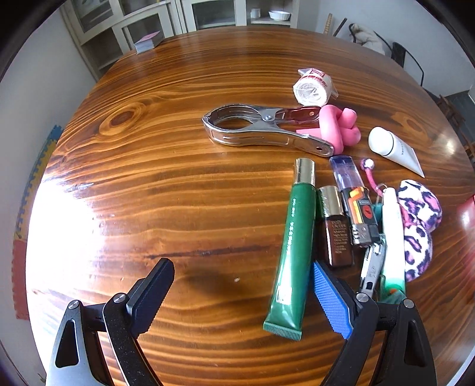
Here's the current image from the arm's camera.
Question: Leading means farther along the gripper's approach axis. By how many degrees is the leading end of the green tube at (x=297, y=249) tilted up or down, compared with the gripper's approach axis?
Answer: 53 degrees up

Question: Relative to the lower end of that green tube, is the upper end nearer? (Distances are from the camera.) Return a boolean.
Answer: False

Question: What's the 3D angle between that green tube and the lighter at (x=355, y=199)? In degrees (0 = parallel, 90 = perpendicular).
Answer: 15 degrees

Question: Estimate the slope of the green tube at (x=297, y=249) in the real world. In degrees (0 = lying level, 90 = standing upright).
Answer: 2 degrees

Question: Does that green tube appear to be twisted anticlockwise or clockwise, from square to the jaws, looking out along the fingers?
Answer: Clockwise

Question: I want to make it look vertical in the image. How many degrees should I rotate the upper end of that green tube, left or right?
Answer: Turn it 8 degrees left

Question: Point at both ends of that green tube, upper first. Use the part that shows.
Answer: (x=304, y=158) and (x=279, y=337)

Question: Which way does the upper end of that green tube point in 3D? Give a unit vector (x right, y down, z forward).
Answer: x=0.22, y=-0.87, z=0.44

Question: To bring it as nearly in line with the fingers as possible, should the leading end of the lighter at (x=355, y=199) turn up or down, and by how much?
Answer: Turn it 43 degrees down

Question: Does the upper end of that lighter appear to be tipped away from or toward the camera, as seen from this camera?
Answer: Away from the camera

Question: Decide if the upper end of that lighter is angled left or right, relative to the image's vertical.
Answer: Left

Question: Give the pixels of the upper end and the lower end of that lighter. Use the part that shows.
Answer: (x=337, y=154) and (x=369, y=245)

